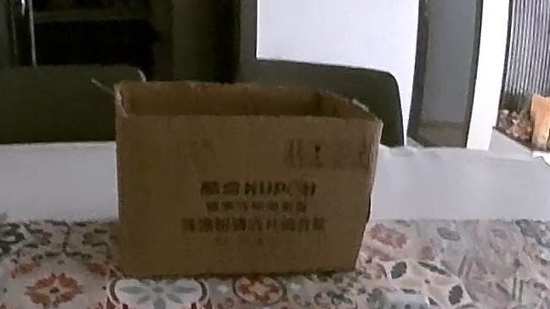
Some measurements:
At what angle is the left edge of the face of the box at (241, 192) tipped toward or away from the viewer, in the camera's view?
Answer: 13 degrees toward.
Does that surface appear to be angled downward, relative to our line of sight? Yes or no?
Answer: Yes.
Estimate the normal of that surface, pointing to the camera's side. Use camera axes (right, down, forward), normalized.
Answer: x=0.26, y=0.35, z=-0.90
